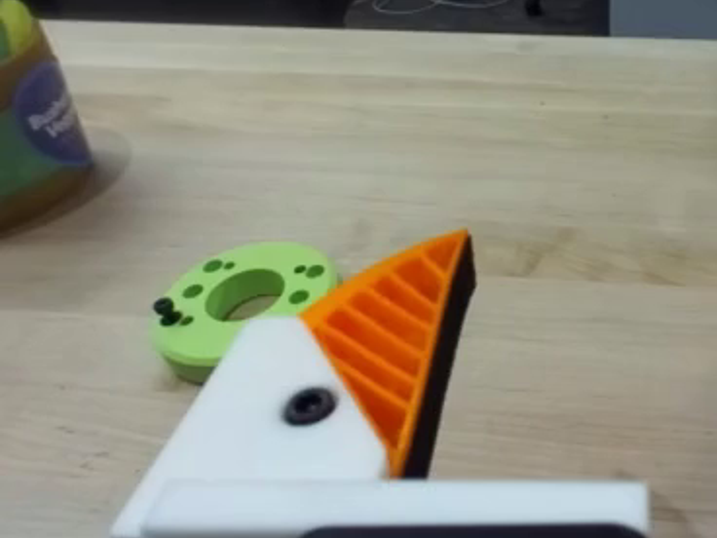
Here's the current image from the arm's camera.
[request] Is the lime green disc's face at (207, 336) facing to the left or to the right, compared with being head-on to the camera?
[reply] left
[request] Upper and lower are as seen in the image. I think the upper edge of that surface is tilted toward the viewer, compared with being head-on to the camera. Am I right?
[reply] no
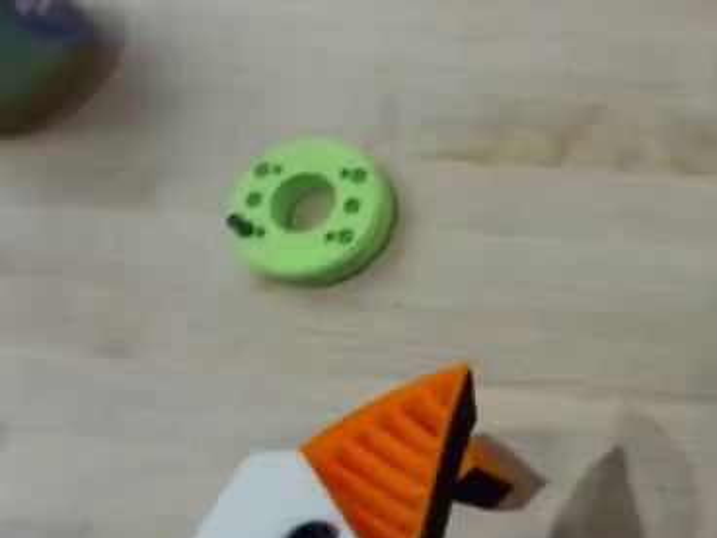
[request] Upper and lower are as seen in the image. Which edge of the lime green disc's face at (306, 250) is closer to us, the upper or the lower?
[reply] lower
